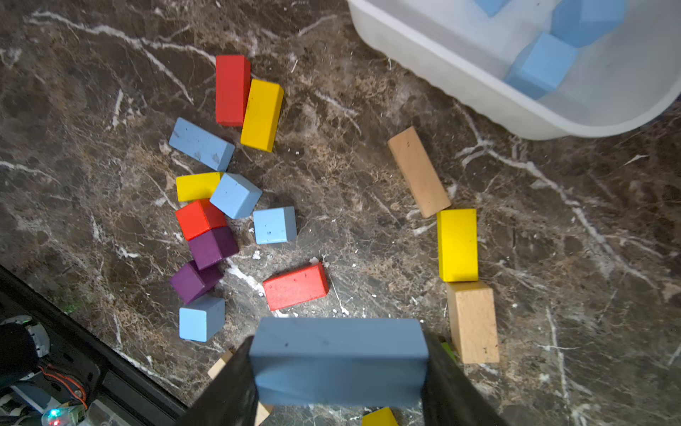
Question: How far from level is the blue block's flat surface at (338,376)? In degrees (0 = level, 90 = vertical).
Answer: 18°.

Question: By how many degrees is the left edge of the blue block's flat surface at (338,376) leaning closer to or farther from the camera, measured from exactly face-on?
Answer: 0°.

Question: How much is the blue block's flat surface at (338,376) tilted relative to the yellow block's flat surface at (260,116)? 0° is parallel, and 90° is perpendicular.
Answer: 17°.

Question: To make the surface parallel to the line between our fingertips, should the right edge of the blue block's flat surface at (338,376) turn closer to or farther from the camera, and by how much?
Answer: Turn it closer to the camera by 1°.

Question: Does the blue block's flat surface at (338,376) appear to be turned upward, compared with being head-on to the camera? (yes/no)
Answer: No.

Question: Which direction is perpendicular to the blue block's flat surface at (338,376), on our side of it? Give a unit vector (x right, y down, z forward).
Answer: (0.01, 0.35, -0.94)

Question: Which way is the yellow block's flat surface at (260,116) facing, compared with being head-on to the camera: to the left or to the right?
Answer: Left.

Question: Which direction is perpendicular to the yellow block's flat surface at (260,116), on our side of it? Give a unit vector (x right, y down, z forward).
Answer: (-0.10, 0.07, -0.99)

